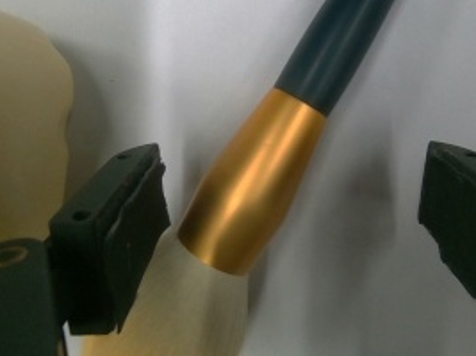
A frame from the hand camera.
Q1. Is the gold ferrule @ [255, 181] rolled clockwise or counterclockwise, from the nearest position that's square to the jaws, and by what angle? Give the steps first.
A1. Ends: upper [301, 102]; lower [207, 263]
Axis, lower to upper (right, down, forward): (0.51, -0.86, -0.02)
Fingers: (0.04, -0.39, 0.92)
Result: Clockwise by 32 degrees

